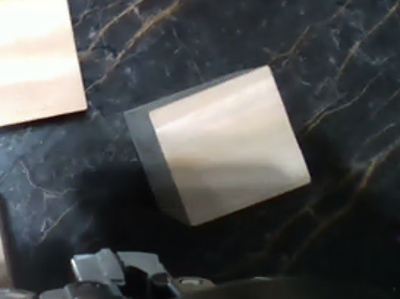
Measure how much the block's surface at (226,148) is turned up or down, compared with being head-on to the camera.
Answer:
1° down
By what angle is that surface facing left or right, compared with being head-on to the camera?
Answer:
20° right
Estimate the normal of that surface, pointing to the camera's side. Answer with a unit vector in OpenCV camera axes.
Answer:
(0.31, 0.03, -0.95)
